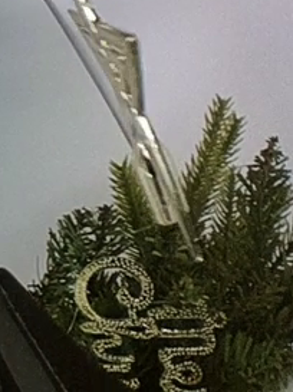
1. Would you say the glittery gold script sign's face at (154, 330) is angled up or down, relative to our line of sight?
up
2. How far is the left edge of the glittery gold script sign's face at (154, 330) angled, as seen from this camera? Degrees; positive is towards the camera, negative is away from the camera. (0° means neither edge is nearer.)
14
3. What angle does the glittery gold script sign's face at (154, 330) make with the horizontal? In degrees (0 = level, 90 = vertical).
26 degrees
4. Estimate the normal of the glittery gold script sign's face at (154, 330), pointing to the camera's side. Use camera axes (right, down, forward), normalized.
x=0.20, y=-0.42, z=-0.89
